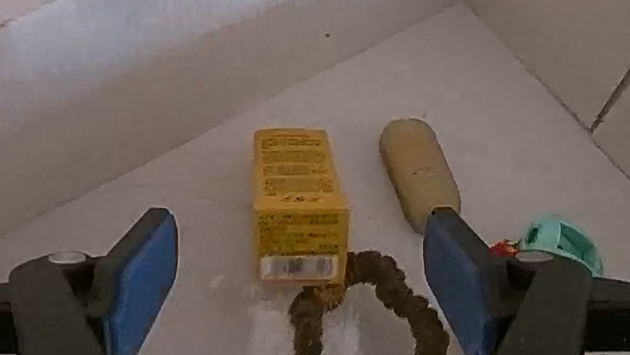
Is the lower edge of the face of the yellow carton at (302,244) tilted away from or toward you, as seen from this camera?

away from me

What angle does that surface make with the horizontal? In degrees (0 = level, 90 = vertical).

53 degrees

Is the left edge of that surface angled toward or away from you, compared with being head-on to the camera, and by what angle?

3 degrees away from me

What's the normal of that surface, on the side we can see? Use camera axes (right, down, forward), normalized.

(-0.02, 0.43, -0.90)

